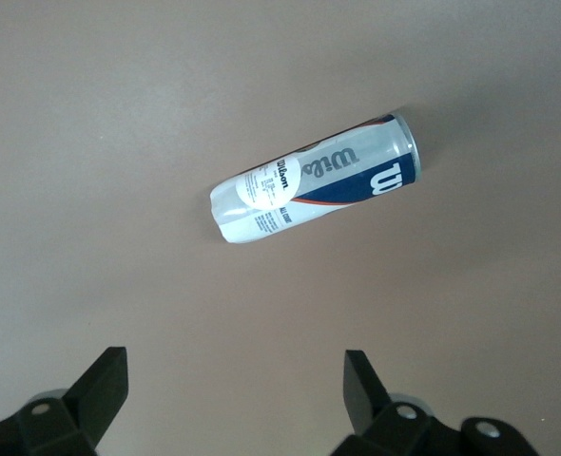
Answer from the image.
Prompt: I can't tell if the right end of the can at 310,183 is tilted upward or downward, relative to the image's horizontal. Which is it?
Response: upward

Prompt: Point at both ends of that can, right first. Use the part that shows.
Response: 415,142 and 214,220

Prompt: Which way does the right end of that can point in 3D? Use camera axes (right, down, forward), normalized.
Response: x=0.93, y=-0.35, z=-0.14

